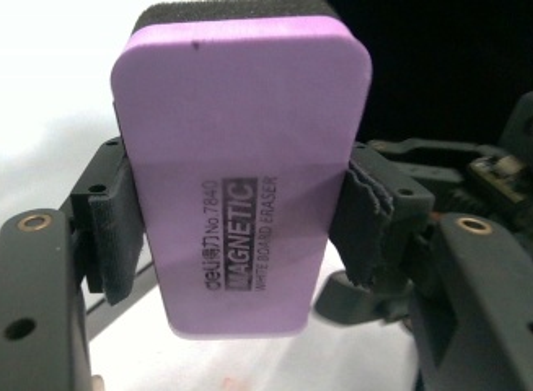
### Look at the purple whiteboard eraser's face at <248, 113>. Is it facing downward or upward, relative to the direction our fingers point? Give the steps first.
Normal (right, down, forward): (0.08, 0.59, -0.80)
Fingers: (-0.15, -0.30, 0.94)
Result: Down

